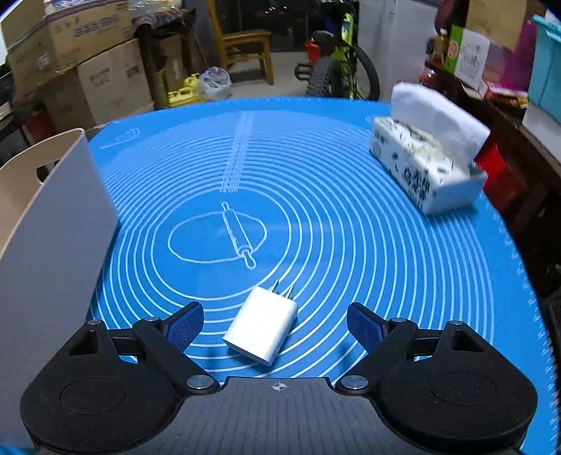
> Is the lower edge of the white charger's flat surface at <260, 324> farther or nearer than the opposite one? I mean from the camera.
Nearer
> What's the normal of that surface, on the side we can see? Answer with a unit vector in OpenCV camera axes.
x=-0.03, y=-0.65, z=-0.76
